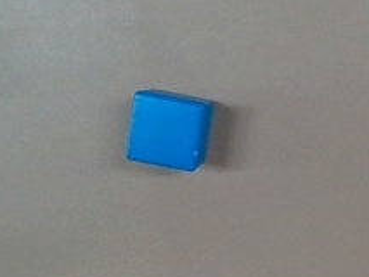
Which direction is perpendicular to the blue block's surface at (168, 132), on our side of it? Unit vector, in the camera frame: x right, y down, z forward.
[-0.18, 0.08, -0.98]
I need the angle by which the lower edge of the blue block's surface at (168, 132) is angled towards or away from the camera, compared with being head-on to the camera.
4° away from the camera
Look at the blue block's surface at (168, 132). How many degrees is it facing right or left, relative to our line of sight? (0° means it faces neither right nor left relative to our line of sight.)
12° left
